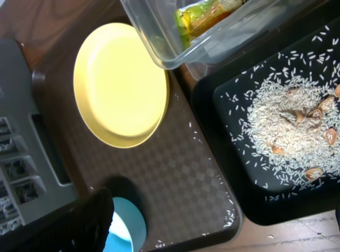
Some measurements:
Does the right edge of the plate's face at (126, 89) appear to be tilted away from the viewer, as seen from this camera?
no
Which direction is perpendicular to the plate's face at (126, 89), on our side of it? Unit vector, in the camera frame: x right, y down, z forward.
[-0.56, 0.15, -0.82]
